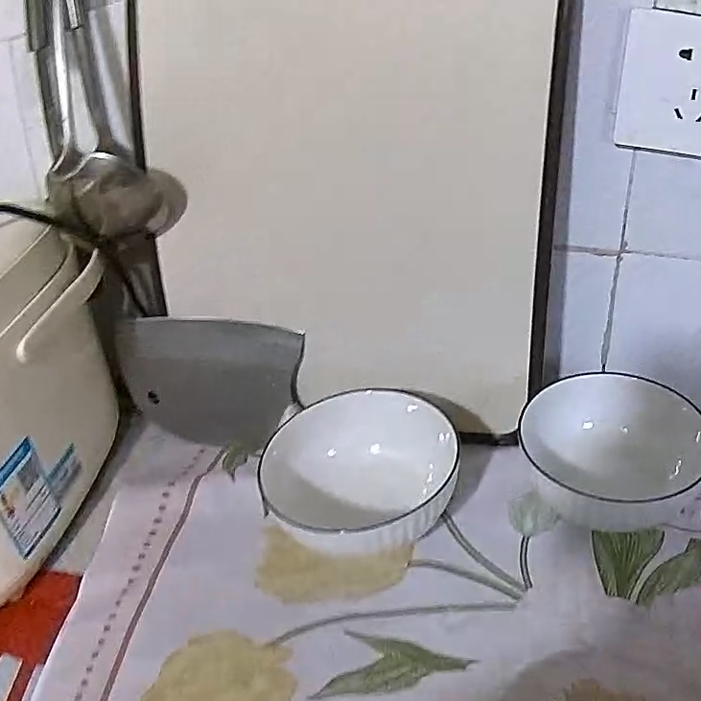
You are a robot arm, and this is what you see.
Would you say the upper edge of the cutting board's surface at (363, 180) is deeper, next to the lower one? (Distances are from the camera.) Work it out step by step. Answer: Normal (right, down, forward): [-0.31, 0.43, -0.85]
Result: No
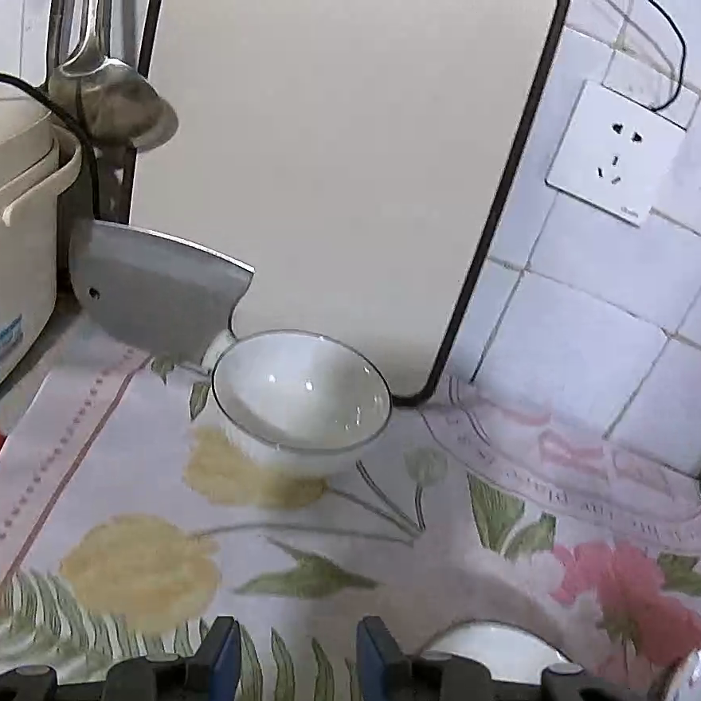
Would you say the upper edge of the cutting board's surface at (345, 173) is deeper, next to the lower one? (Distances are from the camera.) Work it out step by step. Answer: Normal (right, down, forward): [-0.12, 0.43, -0.90]
Result: No
